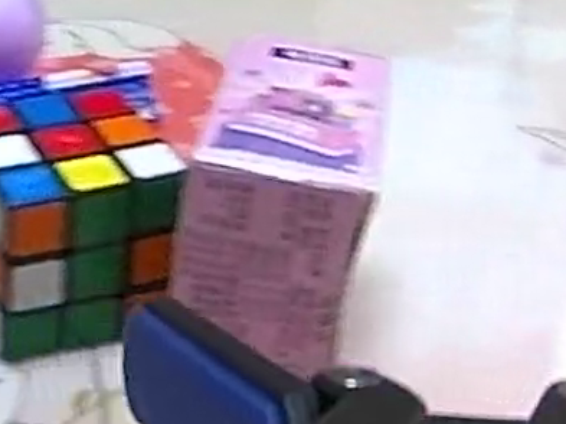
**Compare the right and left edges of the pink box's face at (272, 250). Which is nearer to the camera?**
Right

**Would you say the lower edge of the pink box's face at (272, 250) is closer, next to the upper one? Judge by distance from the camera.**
No

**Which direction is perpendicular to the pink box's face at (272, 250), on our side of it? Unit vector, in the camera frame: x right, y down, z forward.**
(-0.13, 0.49, -0.86)

